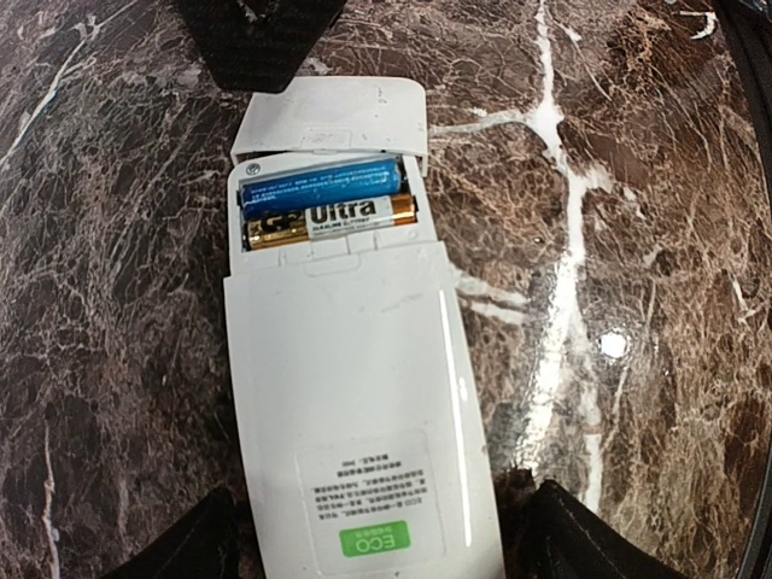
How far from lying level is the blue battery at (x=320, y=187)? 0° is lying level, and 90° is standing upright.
0°
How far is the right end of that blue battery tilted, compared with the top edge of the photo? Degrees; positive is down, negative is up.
-10
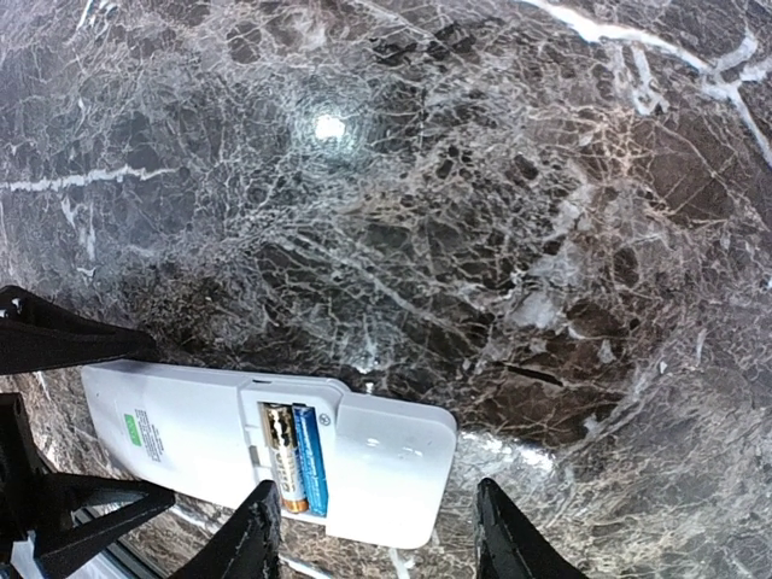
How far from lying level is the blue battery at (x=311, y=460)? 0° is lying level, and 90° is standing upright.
0°
